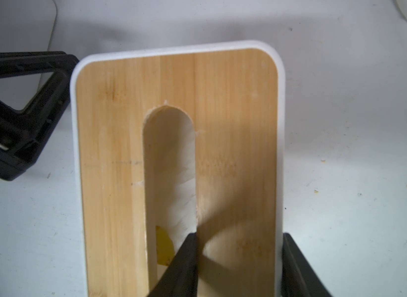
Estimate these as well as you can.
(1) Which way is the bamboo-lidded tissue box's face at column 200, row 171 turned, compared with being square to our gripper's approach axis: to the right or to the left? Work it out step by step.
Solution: Normal (right, down, forward): x=-0.38, y=0.05, z=-0.92
Fingers: x=0.19, y=-0.45, z=0.87
Result: left
